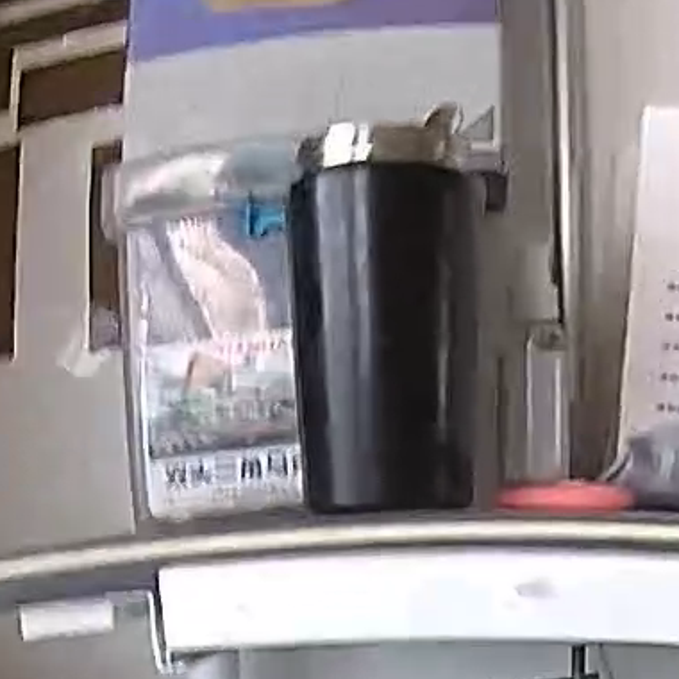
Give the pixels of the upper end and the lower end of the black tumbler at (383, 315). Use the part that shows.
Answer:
(368, 121) and (399, 513)
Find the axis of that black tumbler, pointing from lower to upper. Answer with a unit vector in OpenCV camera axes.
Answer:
(-0.10, -0.99, 0.11)
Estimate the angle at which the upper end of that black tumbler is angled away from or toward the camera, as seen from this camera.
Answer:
Away by 8 degrees.
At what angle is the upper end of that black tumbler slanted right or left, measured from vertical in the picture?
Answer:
Left by 5 degrees.
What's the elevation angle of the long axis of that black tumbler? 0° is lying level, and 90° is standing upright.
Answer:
86 degrees.
